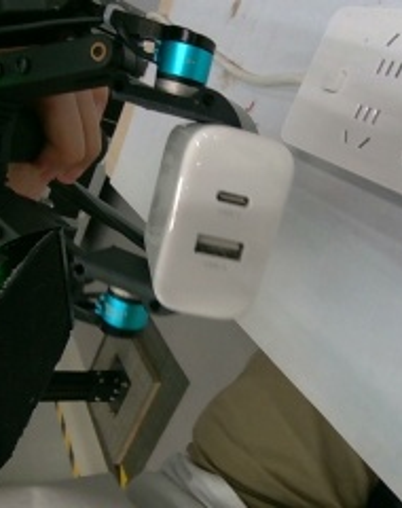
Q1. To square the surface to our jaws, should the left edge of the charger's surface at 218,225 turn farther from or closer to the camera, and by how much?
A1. Turn it farther from the camera by 3 degrees.

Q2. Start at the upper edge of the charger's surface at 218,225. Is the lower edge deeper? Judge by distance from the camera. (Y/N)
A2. Y

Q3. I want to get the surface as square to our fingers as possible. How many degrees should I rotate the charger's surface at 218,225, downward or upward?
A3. Turn it downward by 2 degrees.

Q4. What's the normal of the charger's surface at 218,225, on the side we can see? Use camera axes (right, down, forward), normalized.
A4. (0.05, 0.28, -0.96)

